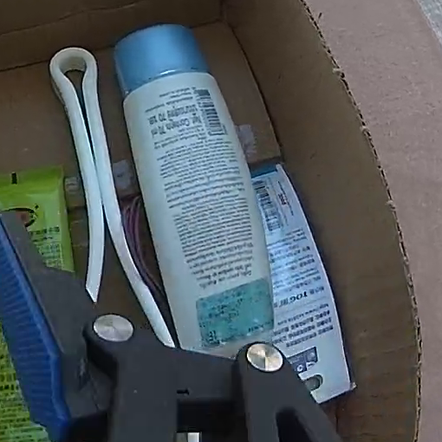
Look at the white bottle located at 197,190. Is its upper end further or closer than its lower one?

further

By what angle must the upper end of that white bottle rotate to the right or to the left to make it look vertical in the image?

turn it 14° right

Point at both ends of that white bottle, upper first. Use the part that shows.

146,28 and 228,356

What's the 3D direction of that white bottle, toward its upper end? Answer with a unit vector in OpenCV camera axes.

(-0.27, -0.93, 0.24)

